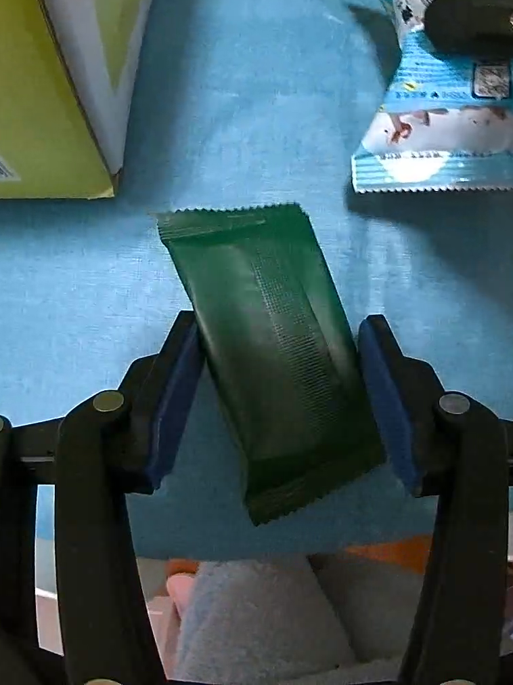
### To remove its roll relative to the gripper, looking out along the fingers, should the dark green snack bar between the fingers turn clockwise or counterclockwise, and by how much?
Turn it 21° CW

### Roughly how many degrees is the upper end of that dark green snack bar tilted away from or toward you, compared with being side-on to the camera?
7° toward

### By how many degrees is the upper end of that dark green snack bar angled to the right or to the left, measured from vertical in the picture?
19° left

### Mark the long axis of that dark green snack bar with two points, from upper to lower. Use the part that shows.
(228, 193) and (334, 501)

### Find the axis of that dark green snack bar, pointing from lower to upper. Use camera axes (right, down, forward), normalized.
(-0.32, -0.95, -0.07)

